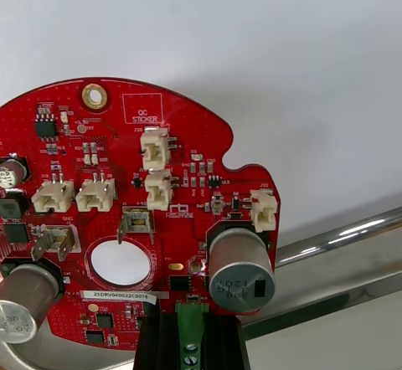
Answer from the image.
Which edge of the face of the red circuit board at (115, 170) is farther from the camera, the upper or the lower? The lower edge.
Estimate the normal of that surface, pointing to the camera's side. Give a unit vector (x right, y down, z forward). [0.00, 0.41, -0.91]
